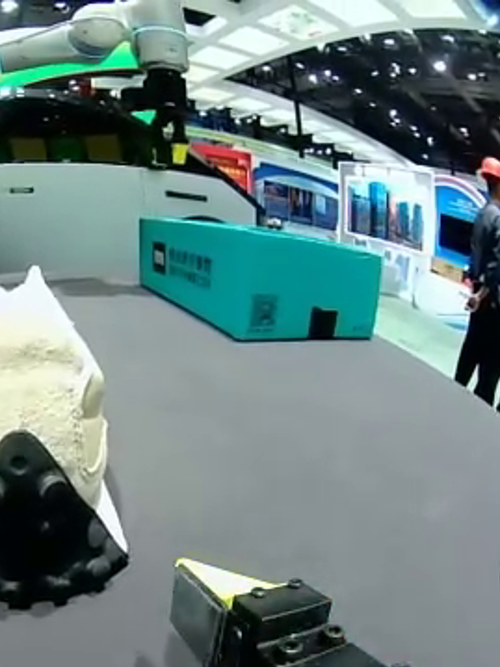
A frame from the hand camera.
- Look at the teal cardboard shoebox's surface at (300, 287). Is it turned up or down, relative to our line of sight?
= down
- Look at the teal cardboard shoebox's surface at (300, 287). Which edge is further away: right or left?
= the right edge
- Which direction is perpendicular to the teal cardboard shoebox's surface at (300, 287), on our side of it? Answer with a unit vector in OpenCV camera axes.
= x=0.58, y=0.28, z=-0.77
